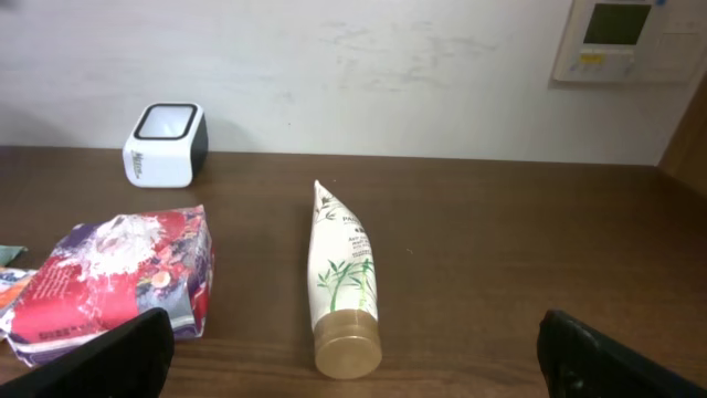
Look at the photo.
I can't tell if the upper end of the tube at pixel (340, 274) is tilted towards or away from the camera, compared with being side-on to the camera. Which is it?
away from the camera
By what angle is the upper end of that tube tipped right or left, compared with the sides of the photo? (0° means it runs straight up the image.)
6 degrees left
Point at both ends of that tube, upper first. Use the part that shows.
(331, 180) and (350, 378)
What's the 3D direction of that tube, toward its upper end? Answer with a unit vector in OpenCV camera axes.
[-0.10, -0.58, 0.81]
